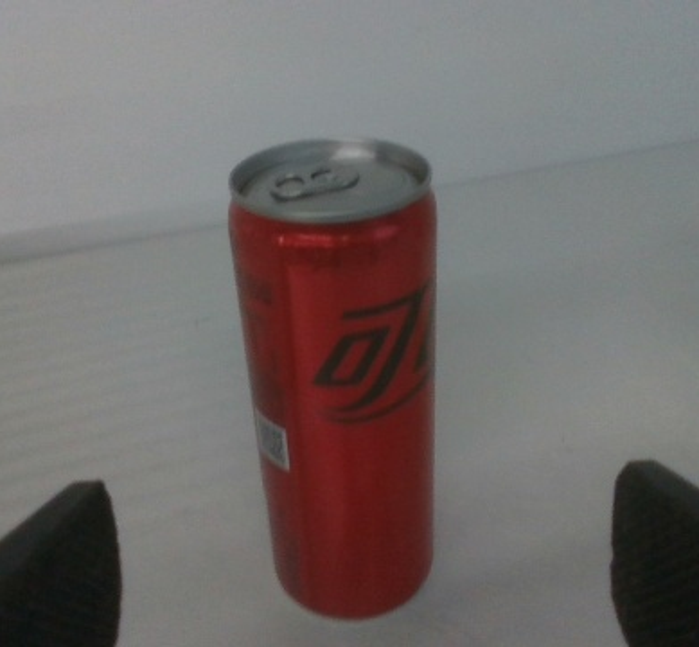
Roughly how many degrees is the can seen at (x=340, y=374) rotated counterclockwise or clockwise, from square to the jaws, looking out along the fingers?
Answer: Counterclockwise by 1 deg
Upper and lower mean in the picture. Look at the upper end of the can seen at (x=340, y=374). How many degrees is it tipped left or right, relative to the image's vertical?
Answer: Left by 4 deg
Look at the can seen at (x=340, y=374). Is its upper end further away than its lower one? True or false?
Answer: False
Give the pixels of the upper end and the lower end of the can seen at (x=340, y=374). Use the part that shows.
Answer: (x=324, y=138) and (x=357, y=619)
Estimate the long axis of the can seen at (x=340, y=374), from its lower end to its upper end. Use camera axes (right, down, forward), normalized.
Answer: (-0.05, -0.84, -0.54)
